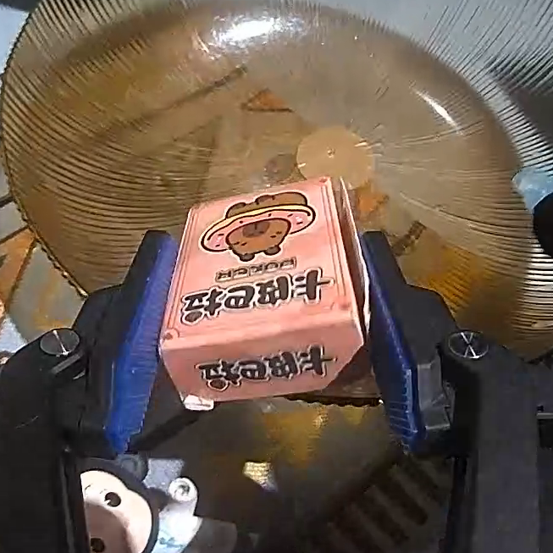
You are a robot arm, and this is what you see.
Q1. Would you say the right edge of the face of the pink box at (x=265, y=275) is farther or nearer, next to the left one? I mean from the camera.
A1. Nearer

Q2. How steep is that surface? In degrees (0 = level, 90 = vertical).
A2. 28°

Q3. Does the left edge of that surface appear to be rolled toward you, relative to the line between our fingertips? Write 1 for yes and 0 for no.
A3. 0

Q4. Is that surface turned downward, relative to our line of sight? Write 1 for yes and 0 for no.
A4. 0

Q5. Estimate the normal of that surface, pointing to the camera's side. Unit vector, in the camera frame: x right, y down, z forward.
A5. x=-0.19, y=-0.74, z=-0.64

